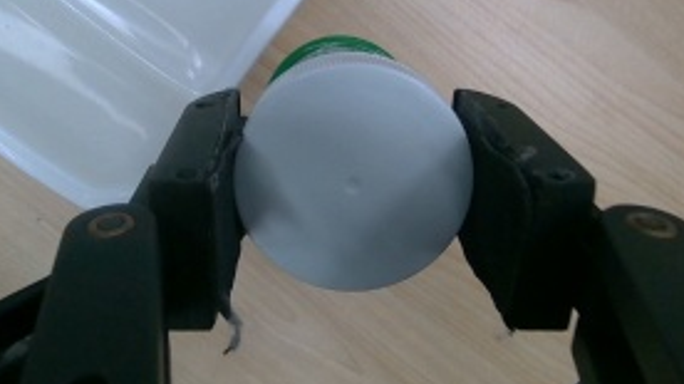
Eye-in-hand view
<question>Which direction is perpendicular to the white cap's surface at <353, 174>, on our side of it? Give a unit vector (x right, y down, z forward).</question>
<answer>[0.04, 0.30, -0.95]</answer>
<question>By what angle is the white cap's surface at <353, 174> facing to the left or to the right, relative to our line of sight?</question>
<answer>4 deg right</answer>
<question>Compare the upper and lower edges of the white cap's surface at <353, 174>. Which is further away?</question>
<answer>lower</answer>
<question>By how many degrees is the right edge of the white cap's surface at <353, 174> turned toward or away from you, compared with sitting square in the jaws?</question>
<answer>2 deg toward</answer>
